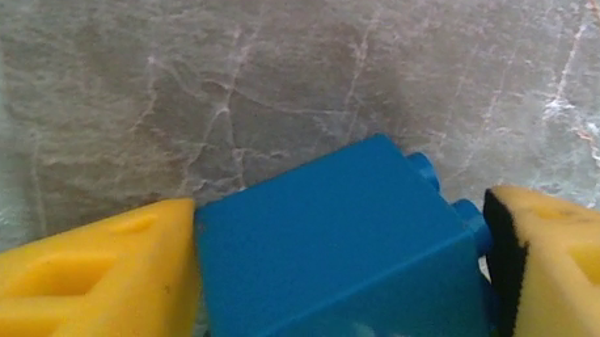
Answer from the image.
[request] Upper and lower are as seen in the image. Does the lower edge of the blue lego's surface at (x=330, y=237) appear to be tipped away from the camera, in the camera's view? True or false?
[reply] False.
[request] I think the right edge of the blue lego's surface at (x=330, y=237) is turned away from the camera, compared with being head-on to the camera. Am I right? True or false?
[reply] False.
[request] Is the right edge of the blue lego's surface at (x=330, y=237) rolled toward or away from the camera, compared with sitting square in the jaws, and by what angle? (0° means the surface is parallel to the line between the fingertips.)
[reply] 7 deg toward the camera.
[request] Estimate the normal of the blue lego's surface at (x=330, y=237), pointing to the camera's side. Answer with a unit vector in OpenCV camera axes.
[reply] (-0.19, -0.77, -0.61)
